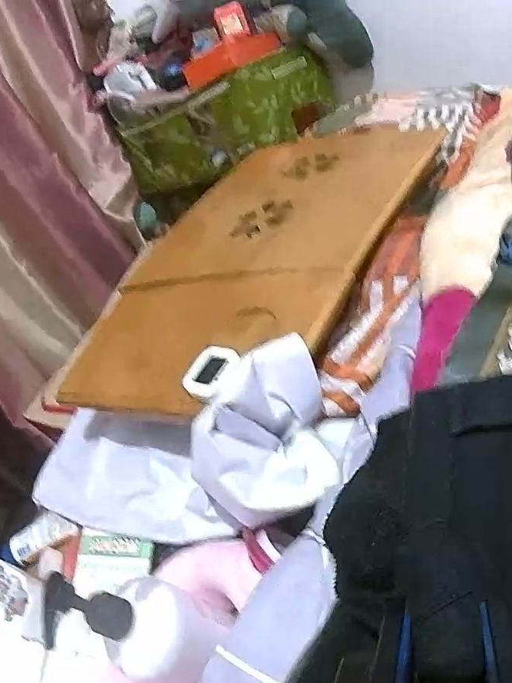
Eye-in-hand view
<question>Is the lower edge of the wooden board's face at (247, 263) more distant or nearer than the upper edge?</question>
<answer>nearer</answer>
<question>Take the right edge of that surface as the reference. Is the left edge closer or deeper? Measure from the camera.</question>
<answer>deeper</answer>
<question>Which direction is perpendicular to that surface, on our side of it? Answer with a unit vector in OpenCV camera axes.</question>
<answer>(-0.43, -0.67, -0.60)</answer>
